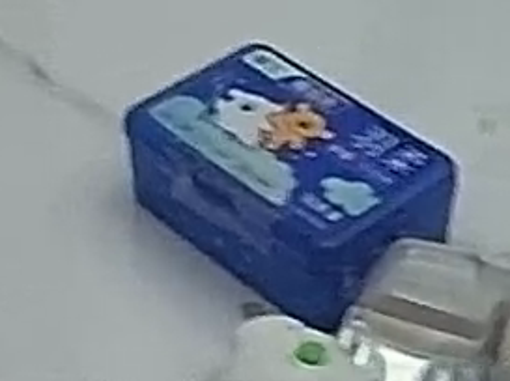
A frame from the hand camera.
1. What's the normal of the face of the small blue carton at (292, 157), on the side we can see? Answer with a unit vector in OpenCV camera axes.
(-0.02, -0.76, -0.66)
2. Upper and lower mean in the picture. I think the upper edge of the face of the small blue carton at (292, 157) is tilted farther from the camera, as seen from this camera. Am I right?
yes
